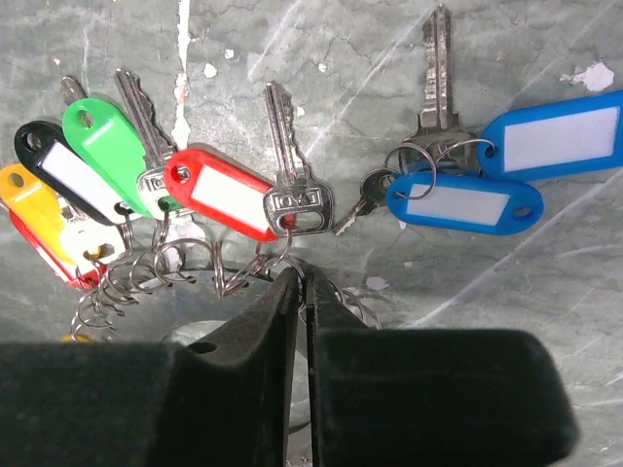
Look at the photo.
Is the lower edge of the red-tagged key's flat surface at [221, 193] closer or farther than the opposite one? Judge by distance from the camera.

Farther

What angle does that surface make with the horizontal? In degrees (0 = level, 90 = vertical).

5°

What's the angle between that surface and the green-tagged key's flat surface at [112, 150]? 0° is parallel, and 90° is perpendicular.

8°

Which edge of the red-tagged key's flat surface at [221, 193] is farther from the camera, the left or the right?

Left

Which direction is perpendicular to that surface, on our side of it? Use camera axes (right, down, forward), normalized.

[-0.12, 0.48, -0.87]

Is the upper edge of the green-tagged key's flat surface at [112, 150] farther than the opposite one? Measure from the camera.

Nope

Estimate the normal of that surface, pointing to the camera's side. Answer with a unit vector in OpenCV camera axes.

[0.02, 0.47, -0.88]

